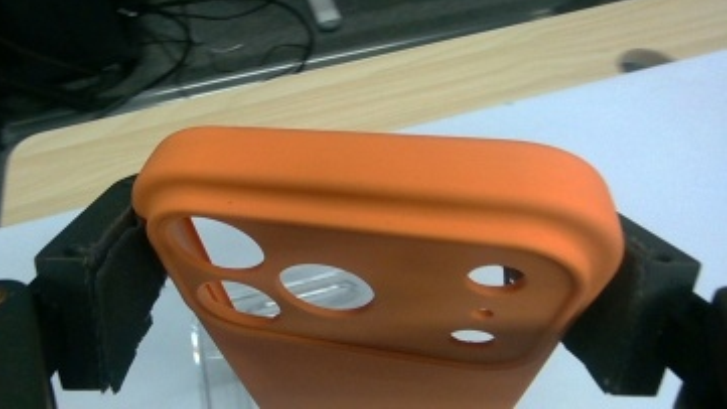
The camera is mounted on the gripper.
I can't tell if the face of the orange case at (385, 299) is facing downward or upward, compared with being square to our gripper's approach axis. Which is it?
Downward

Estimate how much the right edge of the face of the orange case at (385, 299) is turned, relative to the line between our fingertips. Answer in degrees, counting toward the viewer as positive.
12

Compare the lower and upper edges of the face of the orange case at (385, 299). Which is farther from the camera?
The lower edge

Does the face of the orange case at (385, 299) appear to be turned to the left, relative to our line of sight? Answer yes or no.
Yes

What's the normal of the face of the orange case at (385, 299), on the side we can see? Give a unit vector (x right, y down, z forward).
x=-0.10, y=0.74, z=-0.67

